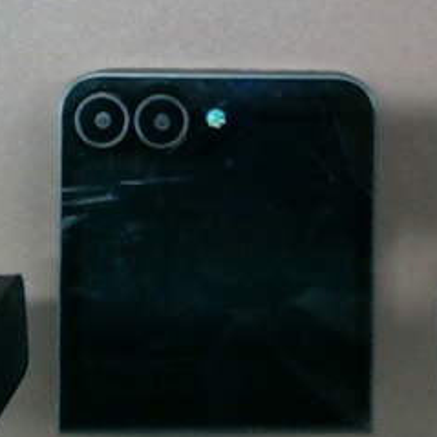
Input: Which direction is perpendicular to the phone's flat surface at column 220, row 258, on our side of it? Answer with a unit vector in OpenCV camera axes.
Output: x=-0.06, y=0.24, z=-0.97
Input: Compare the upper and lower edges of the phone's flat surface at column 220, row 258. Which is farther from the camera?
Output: the lower edge
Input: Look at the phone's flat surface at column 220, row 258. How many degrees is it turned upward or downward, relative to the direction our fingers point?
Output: upward by 7 degrees
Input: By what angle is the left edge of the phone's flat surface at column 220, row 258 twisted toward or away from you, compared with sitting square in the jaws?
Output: toward me by 1 degree
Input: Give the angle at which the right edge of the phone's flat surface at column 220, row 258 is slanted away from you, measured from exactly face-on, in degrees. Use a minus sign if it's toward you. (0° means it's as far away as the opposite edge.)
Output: -4
